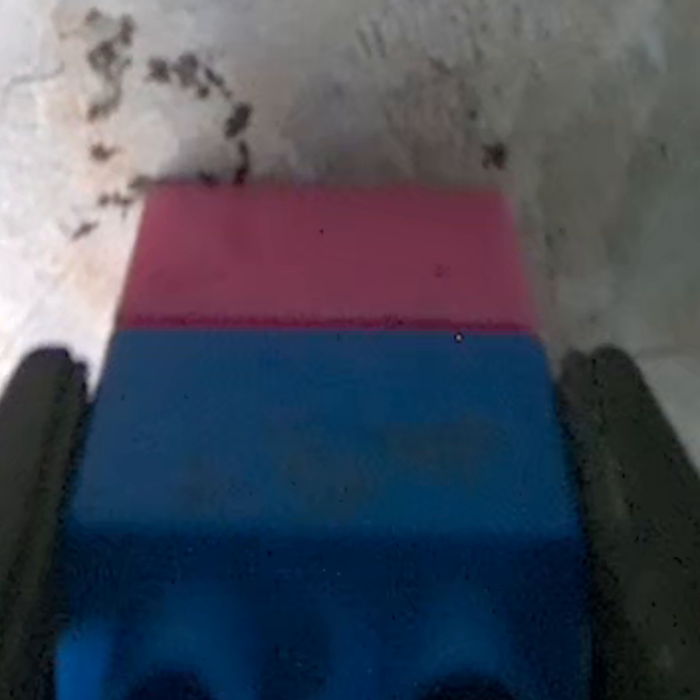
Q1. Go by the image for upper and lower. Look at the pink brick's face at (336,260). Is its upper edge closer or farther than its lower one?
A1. Farther

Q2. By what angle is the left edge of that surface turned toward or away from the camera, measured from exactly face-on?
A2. Toward by 7 degrees

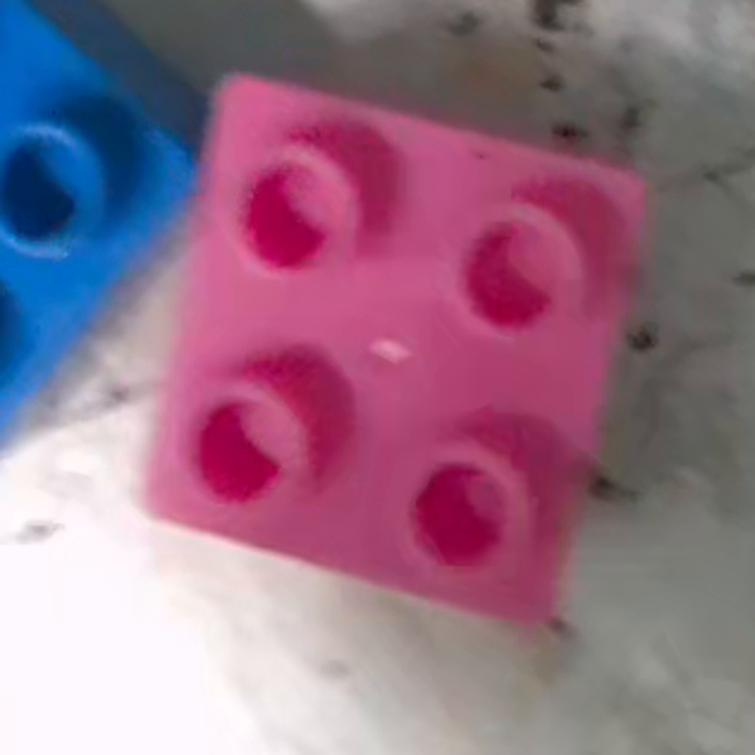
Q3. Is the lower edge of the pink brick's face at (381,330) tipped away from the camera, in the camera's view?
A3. Yep

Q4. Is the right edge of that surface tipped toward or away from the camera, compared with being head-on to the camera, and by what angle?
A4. Toward by 7 degrees

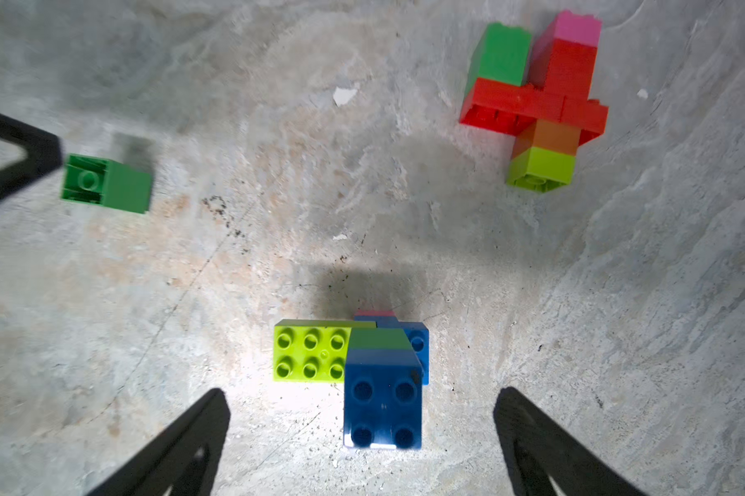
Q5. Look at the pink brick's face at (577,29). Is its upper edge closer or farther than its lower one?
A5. Farther

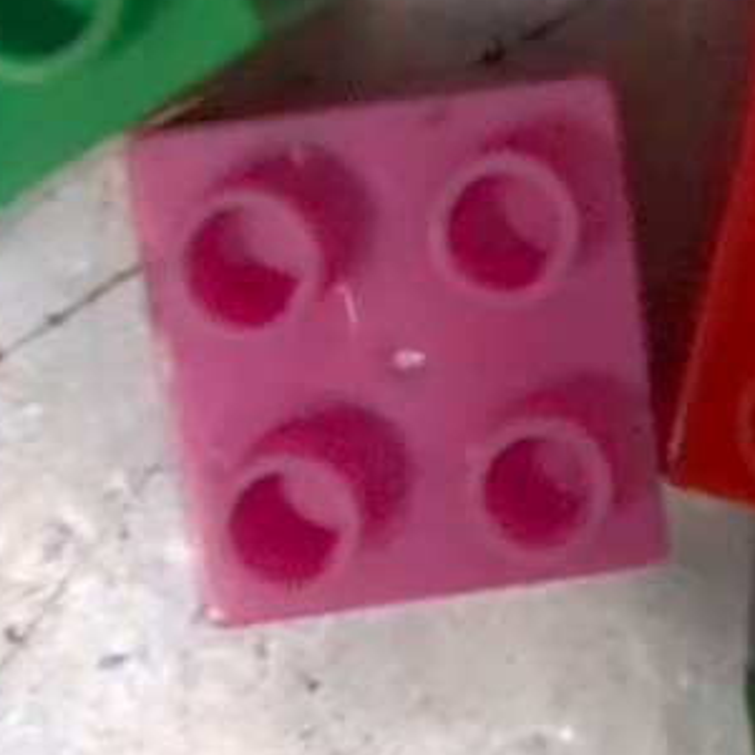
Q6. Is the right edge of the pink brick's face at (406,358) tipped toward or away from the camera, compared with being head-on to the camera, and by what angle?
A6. Toward by 4 degrees

